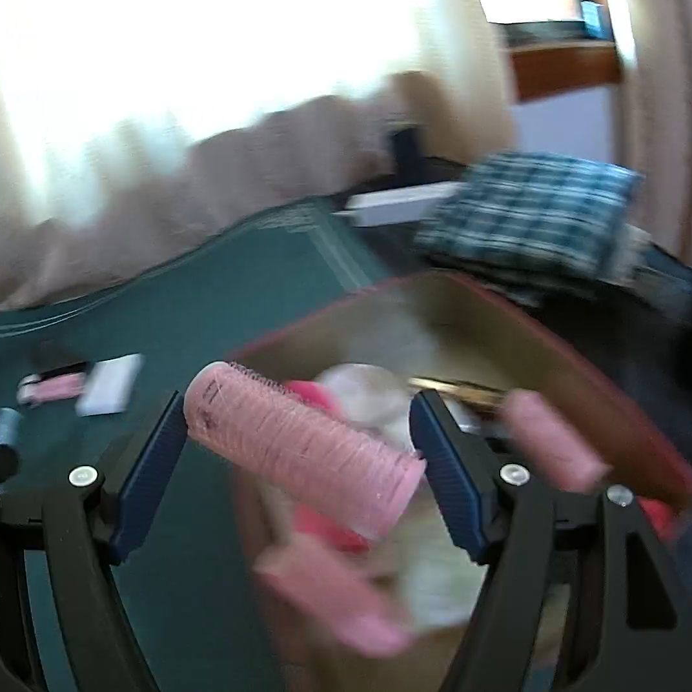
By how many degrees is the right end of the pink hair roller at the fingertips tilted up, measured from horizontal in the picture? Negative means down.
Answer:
-30
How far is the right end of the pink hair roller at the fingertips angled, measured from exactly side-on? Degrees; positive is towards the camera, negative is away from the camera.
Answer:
19
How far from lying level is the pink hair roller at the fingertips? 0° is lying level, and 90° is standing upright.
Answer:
17 degrees
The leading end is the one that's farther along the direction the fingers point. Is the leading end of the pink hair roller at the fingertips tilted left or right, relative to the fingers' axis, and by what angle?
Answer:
Left by 57 degrees
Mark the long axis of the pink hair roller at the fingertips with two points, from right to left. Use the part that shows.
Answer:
(405, 507) and (191, 383)
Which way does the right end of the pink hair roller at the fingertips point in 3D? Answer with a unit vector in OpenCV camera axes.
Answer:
[0.87, 0.39, -0.30]
